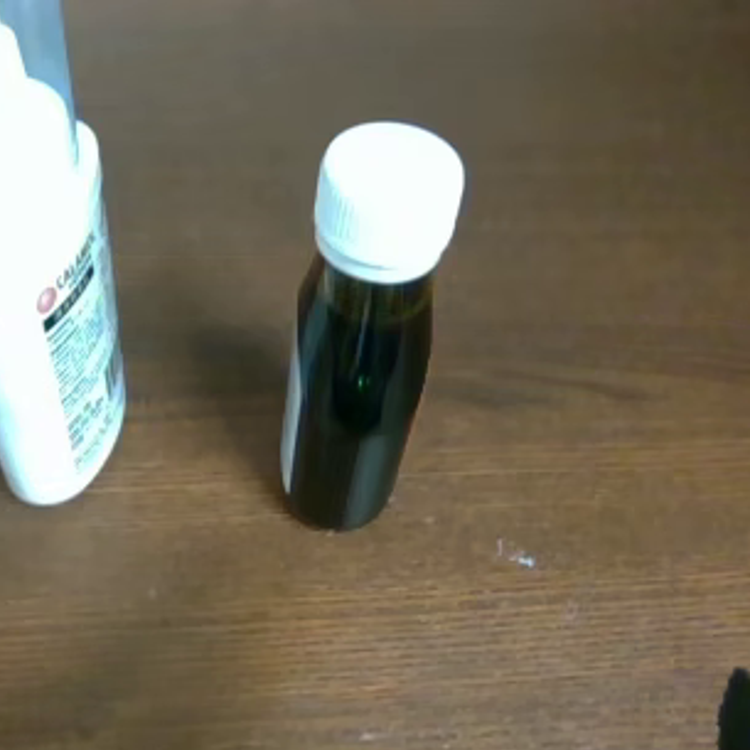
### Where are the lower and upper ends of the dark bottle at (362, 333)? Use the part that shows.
(322, 528) and (404, 124)

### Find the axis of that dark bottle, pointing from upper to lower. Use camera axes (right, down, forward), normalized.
x=-0.17, y=0.77, z=0.61

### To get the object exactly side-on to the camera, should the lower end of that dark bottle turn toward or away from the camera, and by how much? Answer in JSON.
{"turn": "toward", "degrees": 37}

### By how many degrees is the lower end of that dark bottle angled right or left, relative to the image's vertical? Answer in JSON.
{"direction": "left", "degrees": 11}

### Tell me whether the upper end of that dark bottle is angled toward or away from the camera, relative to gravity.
away

